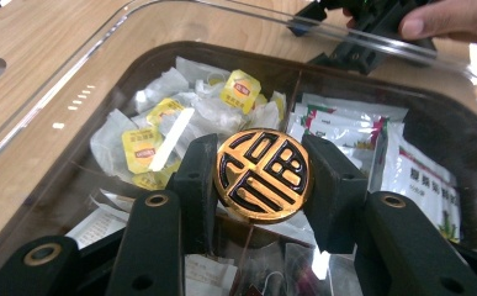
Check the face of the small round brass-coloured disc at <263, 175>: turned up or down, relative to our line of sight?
up
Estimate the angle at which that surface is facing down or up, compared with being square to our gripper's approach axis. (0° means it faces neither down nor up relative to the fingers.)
up by 45°
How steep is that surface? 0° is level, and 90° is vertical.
4°
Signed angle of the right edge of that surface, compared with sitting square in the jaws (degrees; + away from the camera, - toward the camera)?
-4
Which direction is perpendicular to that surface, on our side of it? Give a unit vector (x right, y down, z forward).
[-0.05, -0.46, -0.89]
